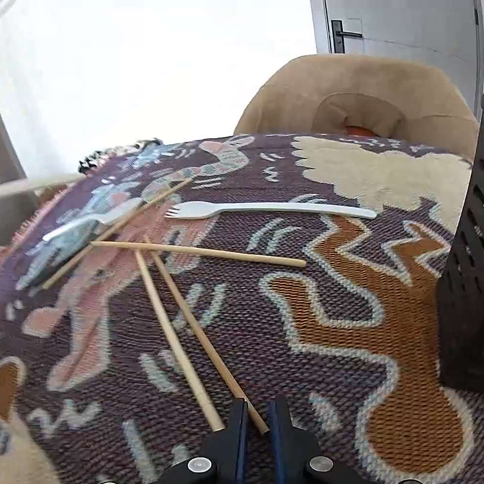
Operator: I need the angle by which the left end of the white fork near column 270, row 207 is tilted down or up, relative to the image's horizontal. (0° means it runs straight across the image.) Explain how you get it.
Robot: Ends: left column 164, row 211; right column 376, row 213
Result: 0 degrees
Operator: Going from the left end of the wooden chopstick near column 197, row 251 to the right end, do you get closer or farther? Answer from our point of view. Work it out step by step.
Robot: Ends: right column 305, row 265; left column 89, row 243
Axis, left to right (right, down, forward): (0.89, 0.10, -0.44)
Result: Closer
